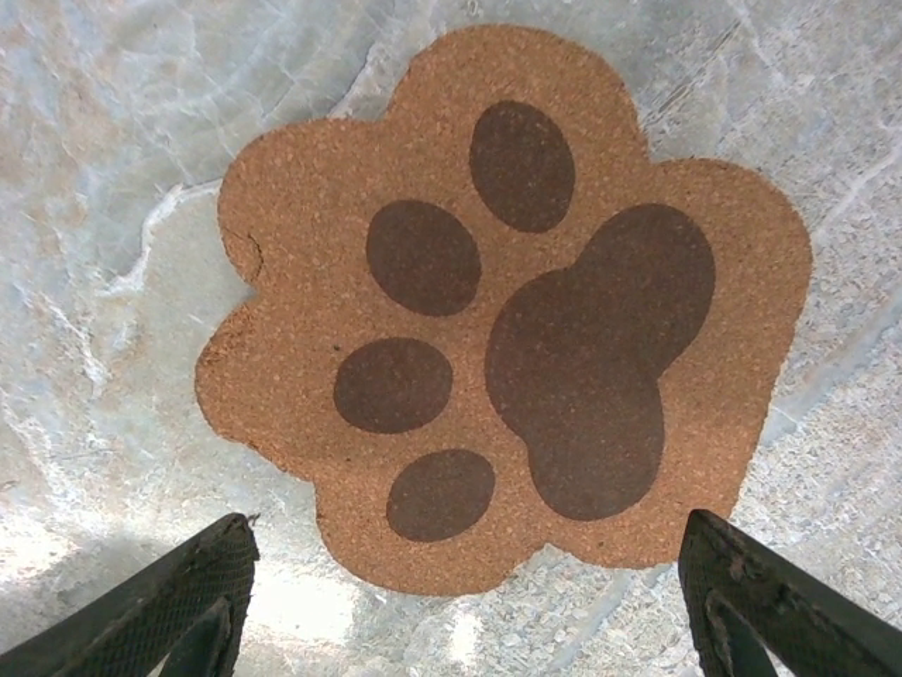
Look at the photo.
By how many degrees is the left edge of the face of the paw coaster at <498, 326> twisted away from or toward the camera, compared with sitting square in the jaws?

5° toward

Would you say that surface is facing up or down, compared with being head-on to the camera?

down

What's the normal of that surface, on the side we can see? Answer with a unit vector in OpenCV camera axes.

[0.06, 0.21, -0.98]

